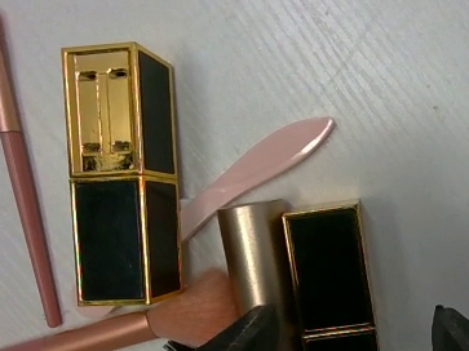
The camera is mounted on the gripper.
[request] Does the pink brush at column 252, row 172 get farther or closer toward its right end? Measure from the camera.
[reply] closer
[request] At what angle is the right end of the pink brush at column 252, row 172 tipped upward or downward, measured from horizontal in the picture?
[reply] 35° up
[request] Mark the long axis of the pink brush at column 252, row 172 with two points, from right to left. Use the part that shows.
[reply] column 331, row 117 and column 171, row 228
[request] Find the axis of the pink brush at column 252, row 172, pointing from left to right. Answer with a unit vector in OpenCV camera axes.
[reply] x=0.80, y=-0.57, z=-0.18
